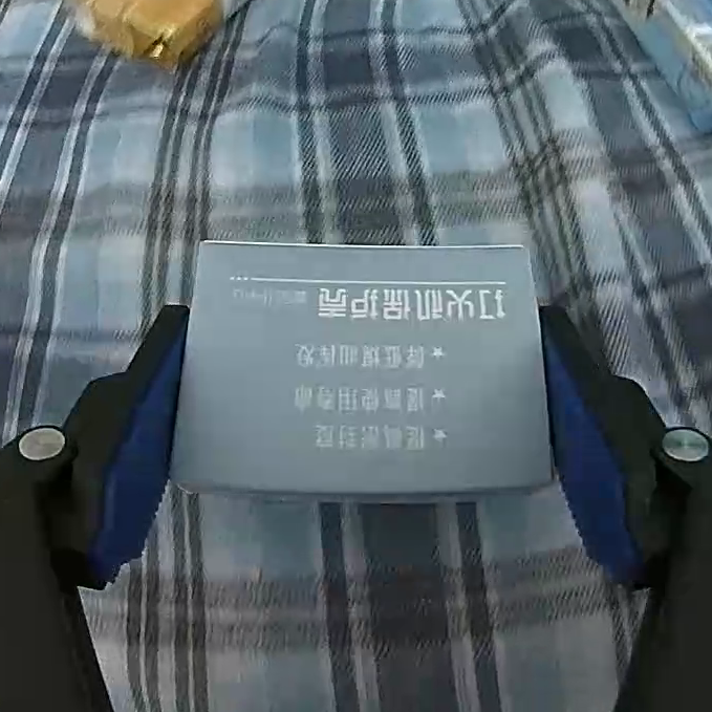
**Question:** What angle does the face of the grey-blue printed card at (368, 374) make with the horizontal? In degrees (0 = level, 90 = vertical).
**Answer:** 3 deg

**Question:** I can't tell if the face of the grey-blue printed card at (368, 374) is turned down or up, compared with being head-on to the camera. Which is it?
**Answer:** Up

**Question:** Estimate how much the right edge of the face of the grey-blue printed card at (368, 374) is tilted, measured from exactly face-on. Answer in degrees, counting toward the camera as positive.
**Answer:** -1

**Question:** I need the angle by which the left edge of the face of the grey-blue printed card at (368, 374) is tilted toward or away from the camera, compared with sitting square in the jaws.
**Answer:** 0 deg

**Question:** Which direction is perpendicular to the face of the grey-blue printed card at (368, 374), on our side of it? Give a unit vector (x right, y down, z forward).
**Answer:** (0.01, -0.29, -0.96)

